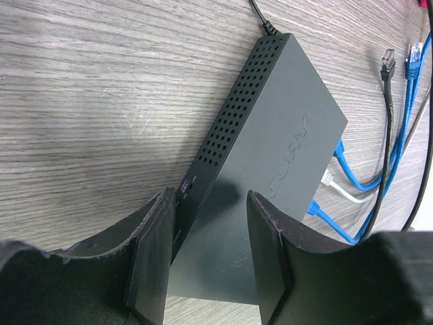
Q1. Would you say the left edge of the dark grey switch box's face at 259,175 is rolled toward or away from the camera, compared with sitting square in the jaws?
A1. Toward the camera

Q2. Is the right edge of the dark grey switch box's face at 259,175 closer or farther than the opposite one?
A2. Farther

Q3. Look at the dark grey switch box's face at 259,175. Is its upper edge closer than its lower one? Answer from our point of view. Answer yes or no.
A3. Yes

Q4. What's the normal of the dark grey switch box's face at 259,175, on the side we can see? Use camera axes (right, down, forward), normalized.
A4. x=0.58, y=0.22, z=-0.78

